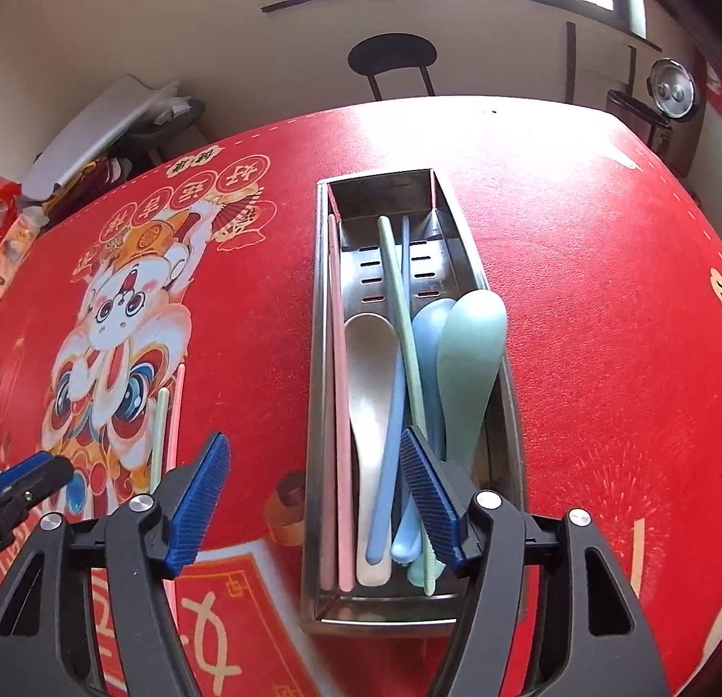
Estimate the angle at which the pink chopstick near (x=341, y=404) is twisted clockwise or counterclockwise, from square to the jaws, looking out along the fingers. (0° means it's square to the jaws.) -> 1 degree counterclockwise
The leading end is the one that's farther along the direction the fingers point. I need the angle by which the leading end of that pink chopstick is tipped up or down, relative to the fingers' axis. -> 52 degrees up
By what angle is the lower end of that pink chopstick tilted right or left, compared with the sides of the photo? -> 2 degrees right
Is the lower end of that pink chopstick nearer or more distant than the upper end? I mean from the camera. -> nearer
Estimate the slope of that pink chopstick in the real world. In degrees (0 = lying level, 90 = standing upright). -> 4 degrees
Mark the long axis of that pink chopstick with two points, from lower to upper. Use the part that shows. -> (x=346, y=592) and (x=330, y=214)
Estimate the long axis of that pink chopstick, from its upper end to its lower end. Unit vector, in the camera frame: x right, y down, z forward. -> x=0.07, y=0.91, z=-0.41
